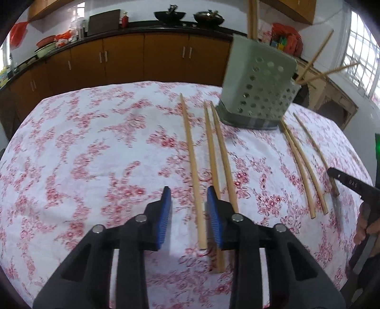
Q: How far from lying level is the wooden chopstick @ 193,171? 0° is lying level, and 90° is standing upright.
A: 0 deg
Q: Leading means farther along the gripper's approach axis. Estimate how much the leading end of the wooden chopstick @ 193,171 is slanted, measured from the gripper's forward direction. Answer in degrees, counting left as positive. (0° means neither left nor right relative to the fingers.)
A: 7
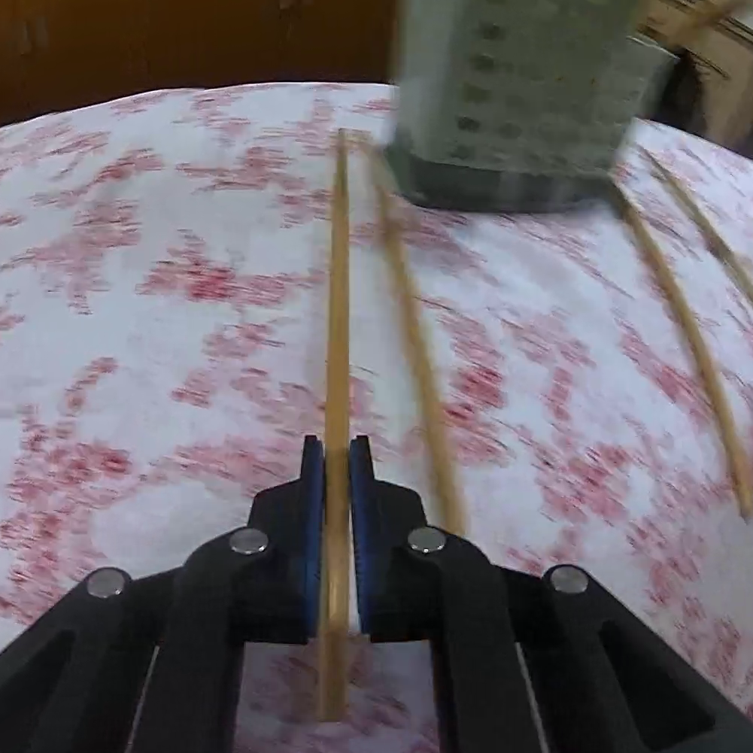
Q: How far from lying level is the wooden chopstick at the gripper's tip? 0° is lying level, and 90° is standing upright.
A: 1 deg
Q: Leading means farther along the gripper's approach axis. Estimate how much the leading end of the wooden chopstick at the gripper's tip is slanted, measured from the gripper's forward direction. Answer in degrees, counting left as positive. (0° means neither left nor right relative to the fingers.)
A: -1
